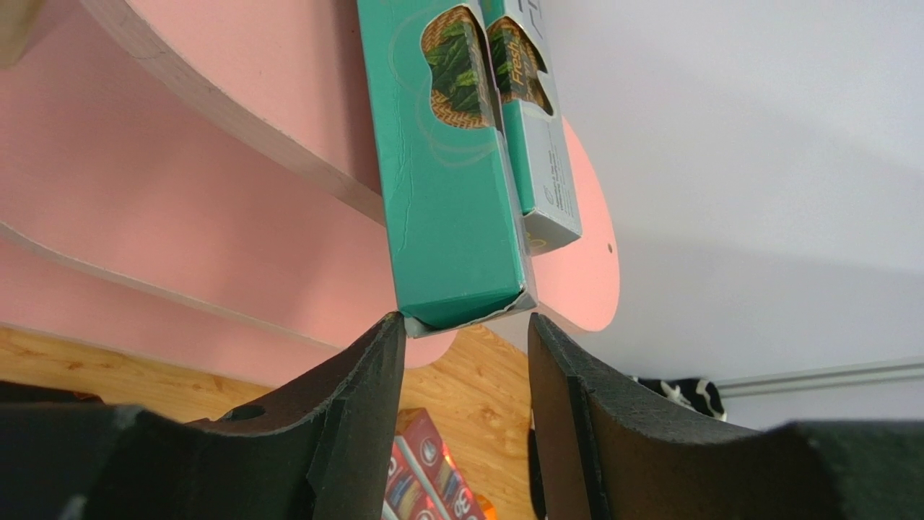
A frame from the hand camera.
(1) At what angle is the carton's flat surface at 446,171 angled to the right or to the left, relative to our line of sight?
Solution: to the left by 17°
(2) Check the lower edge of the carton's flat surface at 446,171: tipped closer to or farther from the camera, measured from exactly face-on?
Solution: closer to the camera
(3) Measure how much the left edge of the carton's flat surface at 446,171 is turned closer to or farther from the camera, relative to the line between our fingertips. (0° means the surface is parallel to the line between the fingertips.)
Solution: farther from the camera by 13°
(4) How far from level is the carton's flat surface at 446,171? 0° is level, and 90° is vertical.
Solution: 66°
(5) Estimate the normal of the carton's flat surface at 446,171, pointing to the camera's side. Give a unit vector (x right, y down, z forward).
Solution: [-0.24, -0.24, -0.94]
